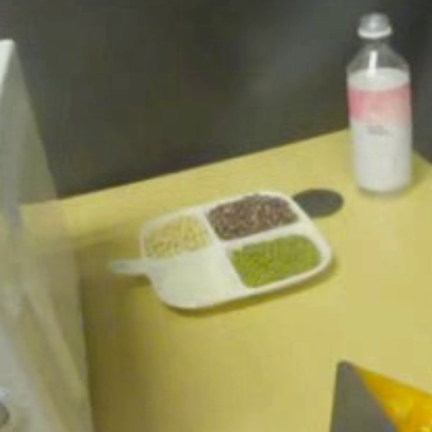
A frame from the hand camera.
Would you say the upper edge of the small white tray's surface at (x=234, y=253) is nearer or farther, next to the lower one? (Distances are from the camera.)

Farther

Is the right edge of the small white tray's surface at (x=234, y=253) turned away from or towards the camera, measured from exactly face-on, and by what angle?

Towards by 11°

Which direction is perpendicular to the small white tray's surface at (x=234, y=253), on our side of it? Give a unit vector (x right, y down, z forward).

(-0.14, -0.80, -0.59)

